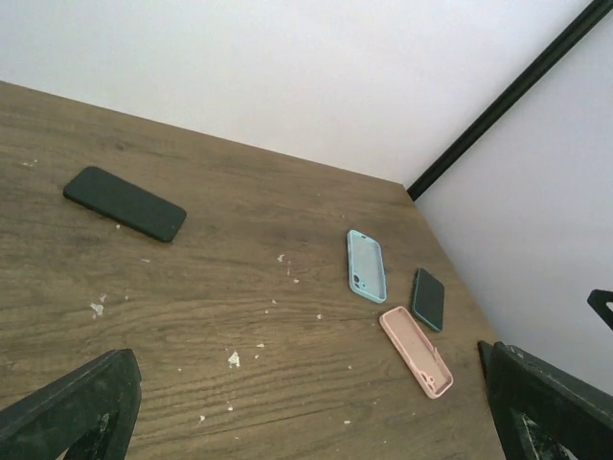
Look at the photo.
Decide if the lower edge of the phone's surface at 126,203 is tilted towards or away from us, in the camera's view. Towards.
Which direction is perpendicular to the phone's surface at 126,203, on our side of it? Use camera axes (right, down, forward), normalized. x=0.51, y=-0.63, z=-0.59
